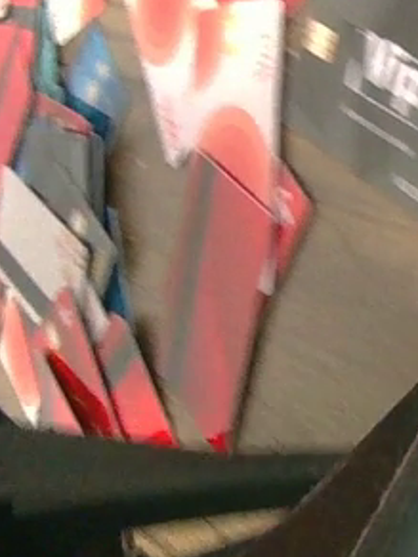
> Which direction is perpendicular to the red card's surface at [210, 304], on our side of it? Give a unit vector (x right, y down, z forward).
(-0.91, 0.09, -0.41)
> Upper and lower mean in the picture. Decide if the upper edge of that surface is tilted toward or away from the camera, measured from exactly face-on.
Toward the camera
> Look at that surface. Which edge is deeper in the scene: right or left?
The left edge
